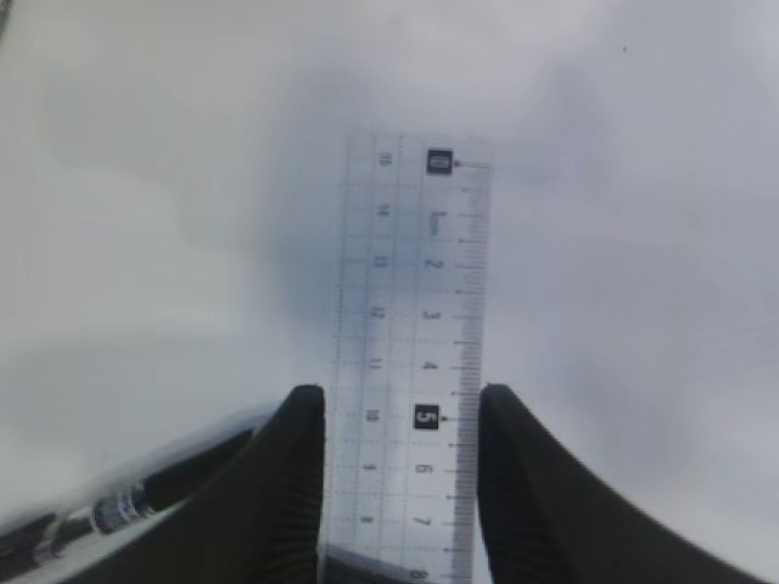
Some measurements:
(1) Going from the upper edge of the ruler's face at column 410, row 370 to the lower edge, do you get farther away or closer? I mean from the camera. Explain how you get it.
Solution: Normal (right, down, forward): (-0.02, 0.11, -0.99)
Result: farther away
